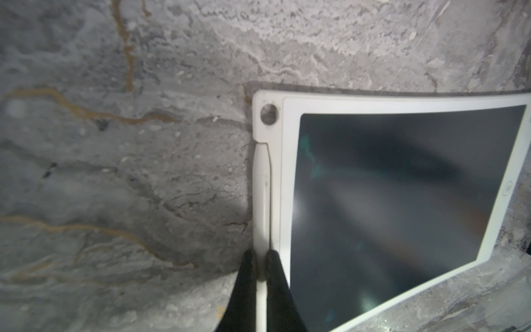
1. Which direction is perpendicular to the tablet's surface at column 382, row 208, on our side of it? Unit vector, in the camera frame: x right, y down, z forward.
x=0.33, y=0.30, z=-0.89
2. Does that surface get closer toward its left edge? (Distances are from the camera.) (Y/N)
Y
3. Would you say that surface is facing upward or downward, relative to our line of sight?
down
